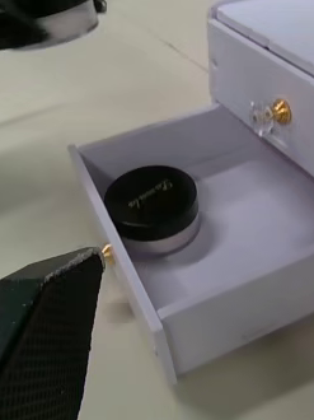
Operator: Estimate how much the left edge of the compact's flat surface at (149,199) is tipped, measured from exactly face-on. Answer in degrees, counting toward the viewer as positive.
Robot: -10
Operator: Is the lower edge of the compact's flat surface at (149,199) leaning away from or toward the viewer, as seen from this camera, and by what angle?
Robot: toward the viewer by 45 degrees
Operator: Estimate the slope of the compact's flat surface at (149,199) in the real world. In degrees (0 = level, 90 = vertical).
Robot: 5 degrees
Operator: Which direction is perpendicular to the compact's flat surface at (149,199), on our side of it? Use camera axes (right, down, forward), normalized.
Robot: (-0.12, -0.68, -0.72)
